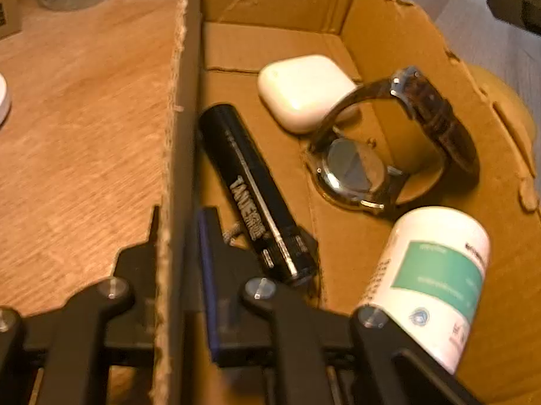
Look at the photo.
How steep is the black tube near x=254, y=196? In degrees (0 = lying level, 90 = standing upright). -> 3°.
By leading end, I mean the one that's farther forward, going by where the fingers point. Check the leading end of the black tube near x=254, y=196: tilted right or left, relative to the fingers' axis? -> Left.
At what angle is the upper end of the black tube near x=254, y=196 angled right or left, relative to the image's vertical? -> Left by 26°.
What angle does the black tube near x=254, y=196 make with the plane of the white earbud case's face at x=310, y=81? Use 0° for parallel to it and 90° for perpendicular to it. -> 5°.
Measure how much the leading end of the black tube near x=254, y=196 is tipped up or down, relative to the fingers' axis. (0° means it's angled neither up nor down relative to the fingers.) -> Up by 30°.
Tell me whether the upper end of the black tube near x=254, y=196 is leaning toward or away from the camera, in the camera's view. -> Away from the camera.
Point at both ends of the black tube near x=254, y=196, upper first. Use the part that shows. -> x=210, y=107 and x=297, y=286
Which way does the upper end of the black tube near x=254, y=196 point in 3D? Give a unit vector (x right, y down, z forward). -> [-0.41, -0.80, 0.43]
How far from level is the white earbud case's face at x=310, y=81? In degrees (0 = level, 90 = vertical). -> 6°.
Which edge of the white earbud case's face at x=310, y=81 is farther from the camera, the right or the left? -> The right edge.
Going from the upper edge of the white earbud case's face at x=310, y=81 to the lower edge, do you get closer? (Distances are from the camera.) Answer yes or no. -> Yes.
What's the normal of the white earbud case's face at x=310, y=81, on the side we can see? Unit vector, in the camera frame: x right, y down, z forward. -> [0.19, -0.46, -0.87]
